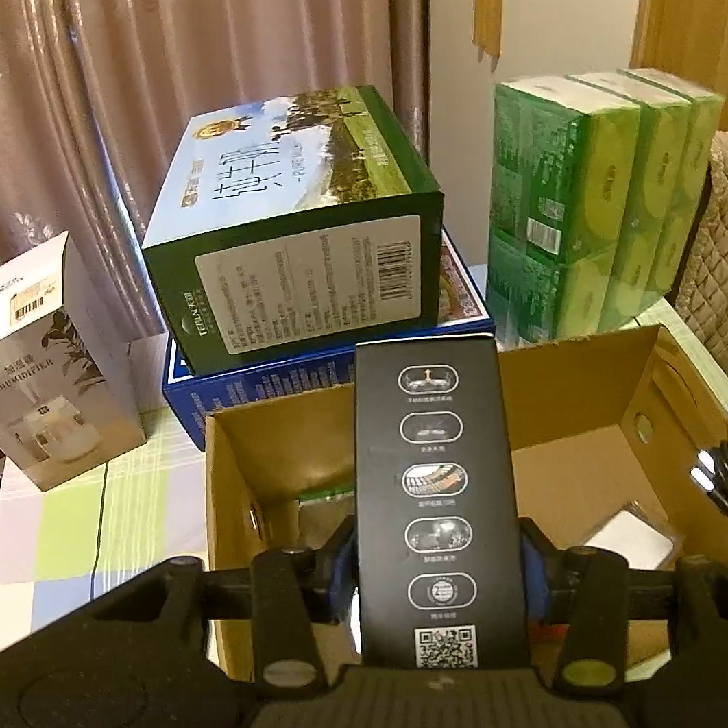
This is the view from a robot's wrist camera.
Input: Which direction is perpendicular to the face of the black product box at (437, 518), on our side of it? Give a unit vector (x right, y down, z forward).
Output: x=-0.09, y=-0.46, z=-0.88
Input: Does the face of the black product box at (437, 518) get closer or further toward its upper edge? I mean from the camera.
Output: further
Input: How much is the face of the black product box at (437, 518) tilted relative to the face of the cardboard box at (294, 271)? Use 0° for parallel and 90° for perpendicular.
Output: 75°
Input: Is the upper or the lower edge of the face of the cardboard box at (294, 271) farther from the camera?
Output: the lower edge
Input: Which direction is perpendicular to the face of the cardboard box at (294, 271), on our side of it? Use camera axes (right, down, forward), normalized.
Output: x=0.18, y=0.71, z=-0.69
